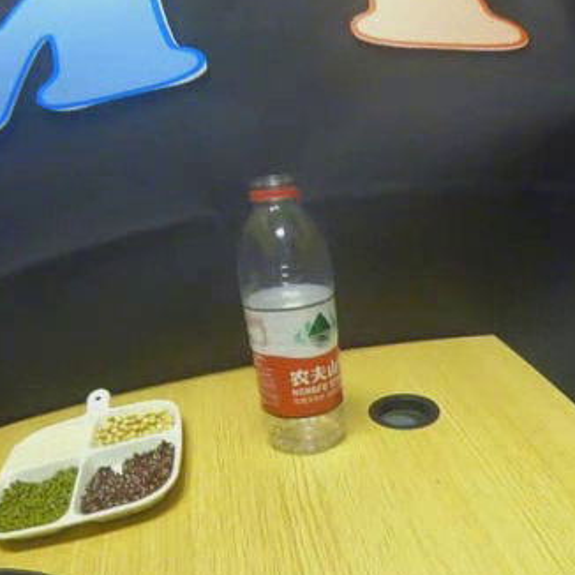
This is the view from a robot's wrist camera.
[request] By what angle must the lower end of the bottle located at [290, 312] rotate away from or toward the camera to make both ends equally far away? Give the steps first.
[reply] Ends: lower [303, 453]; upper [275, 174]
Axis, upper to lower (right, down, forward): [0.08, 1.00, 0.02]
Result: turn it toward the camera by 4 deg
